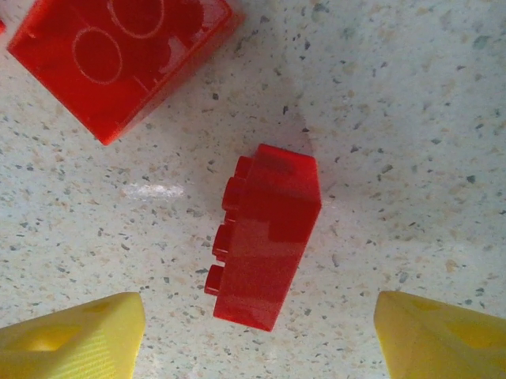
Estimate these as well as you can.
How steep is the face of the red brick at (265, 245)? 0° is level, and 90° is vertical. 3 degrees.
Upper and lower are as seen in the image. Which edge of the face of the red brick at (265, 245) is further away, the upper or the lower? The lower edge.
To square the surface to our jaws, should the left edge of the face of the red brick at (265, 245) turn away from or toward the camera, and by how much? Turn it toward the camera by 8 degrees.
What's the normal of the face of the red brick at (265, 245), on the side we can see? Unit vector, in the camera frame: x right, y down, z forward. (-0.15, 0.40, -0.90)
